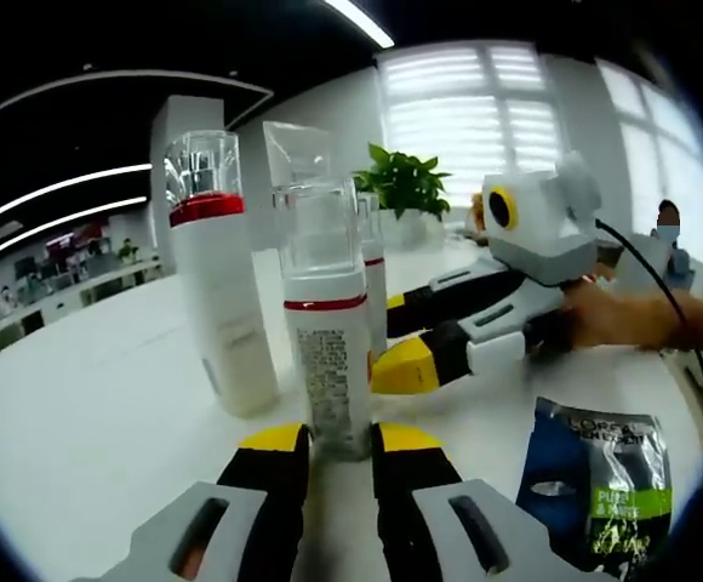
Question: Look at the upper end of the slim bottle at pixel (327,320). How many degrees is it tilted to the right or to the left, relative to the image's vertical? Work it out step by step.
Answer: Ends: upper (314,179); lower (343,461)
Result: 6° to the left.

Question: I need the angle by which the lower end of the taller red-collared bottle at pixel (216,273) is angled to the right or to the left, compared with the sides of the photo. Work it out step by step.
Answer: Ends: lower (258,412); upper (198,131)
Result: 12° to the right.

